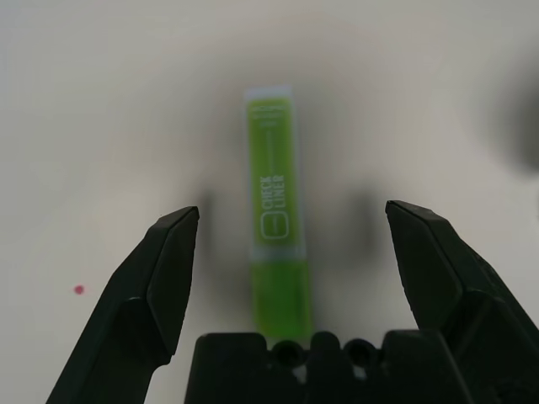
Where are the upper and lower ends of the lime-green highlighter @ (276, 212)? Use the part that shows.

(268, 86) and (283, 341)

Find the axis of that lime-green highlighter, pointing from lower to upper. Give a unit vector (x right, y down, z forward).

[-0.06, -1.00, 0.07]

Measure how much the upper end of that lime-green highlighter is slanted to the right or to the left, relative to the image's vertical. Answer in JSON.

{"direction": "left", "degrees": 3}

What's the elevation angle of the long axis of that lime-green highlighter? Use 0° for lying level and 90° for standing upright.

0°.

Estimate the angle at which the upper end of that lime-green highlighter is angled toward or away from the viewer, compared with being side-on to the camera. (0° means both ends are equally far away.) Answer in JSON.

{"direction": "away", "degrees": 2}

